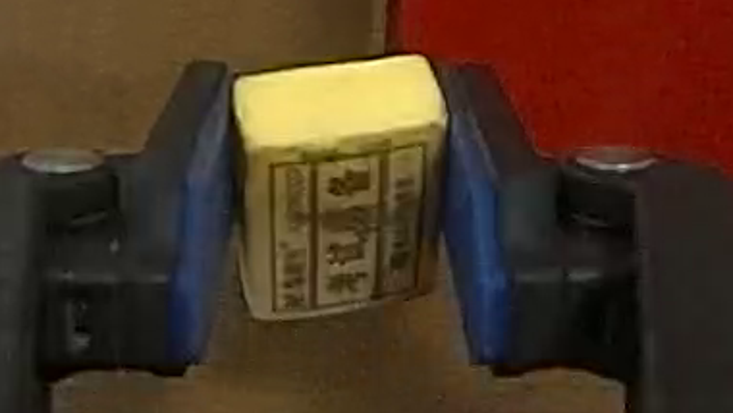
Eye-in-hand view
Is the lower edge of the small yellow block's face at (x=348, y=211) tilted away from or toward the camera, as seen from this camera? away
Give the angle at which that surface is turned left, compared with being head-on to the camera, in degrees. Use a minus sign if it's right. -10
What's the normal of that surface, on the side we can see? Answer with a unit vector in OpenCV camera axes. (0.14, 0.65, -0.74)
